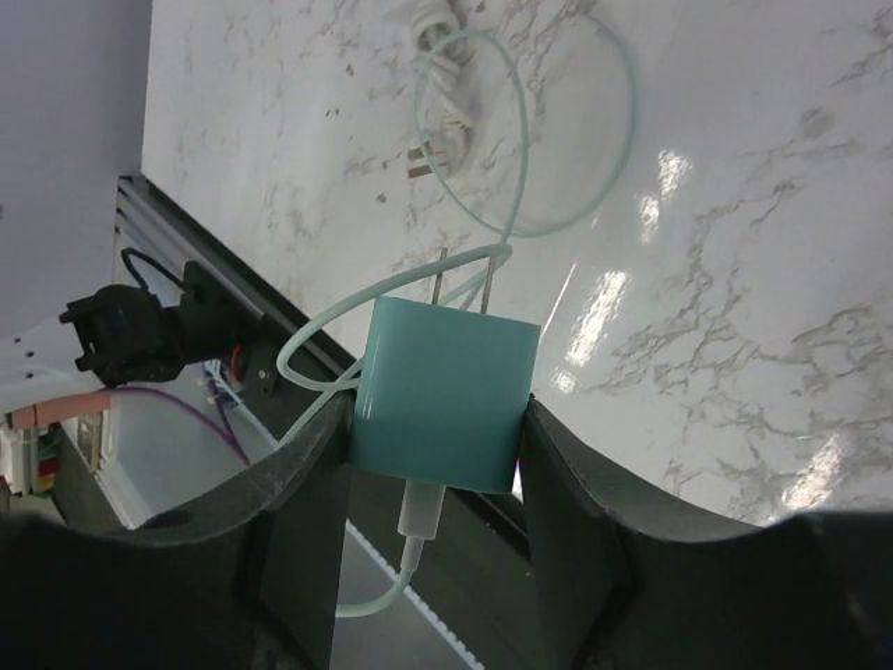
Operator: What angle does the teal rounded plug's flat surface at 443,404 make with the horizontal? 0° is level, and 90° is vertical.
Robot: 43°.
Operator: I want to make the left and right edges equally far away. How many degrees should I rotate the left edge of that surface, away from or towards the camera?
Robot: Turn it away from the camera by 2°.
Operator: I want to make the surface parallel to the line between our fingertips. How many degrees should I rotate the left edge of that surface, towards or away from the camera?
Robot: Turn it away from the camera by 2°.
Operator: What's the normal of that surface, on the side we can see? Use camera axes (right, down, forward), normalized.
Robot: (0.04, -0.03, -1.00)
